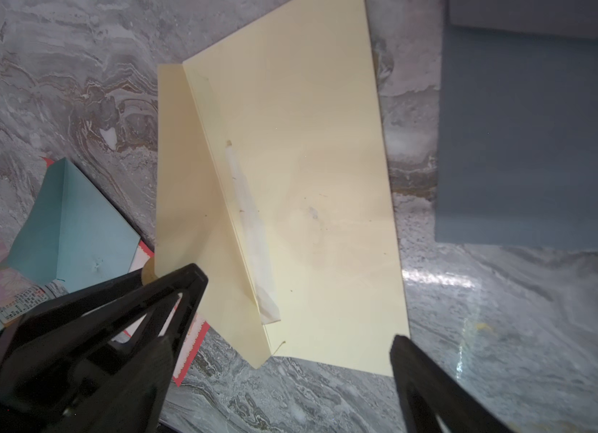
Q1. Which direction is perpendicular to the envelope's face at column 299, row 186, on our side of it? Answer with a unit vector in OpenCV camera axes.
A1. (-0.34, 0.36, -0.87)

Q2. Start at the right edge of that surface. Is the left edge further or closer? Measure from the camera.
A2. Further

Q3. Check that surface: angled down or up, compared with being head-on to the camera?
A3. Down

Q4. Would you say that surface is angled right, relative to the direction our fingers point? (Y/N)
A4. N

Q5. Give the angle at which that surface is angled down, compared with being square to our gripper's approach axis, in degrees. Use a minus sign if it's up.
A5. -4

